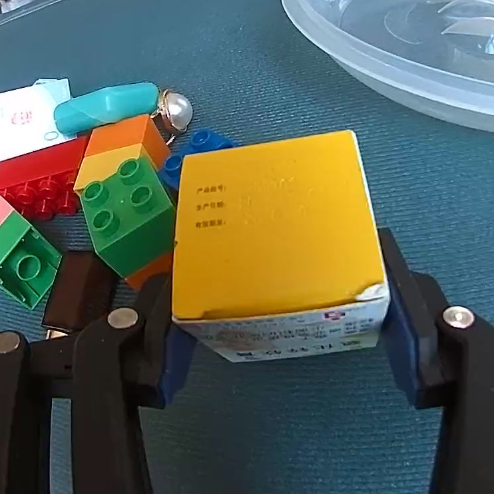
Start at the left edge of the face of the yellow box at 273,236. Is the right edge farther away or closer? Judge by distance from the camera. closer
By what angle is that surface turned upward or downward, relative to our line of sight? 23 deg upward
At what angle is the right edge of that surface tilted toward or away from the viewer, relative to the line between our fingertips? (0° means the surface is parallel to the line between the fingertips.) 8 deg toward the viewer
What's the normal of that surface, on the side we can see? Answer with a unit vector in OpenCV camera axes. [-0.22, -0.36, -0.91]
